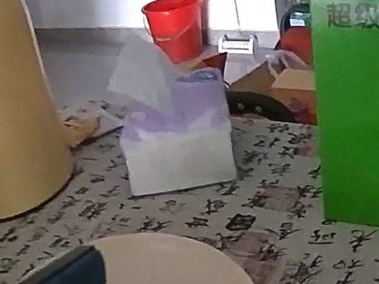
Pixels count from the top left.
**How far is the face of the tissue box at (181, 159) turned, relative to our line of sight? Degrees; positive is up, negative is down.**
-29

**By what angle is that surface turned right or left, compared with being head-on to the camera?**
left by 1°

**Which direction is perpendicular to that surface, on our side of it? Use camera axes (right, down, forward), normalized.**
(0.00, 0.45, -0.89)

